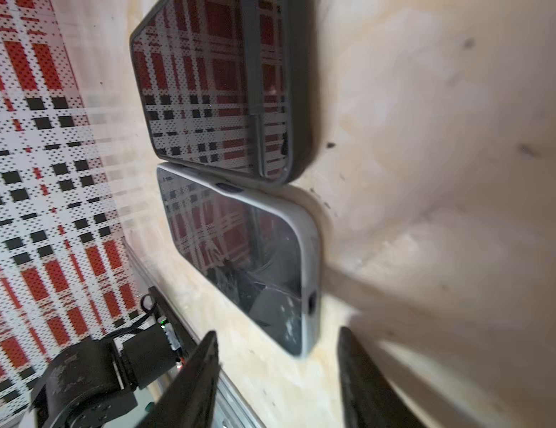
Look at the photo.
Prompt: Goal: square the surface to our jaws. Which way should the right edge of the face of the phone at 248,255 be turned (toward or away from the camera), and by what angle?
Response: turn it away from the camera by 46°

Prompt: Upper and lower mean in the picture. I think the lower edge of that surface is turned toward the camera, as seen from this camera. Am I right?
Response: no

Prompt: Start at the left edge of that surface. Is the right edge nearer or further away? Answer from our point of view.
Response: nearer

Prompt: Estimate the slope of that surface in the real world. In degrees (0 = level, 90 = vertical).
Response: 1°

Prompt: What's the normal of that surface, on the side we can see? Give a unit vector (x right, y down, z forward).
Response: (-0.71, 0.32, -0.63)

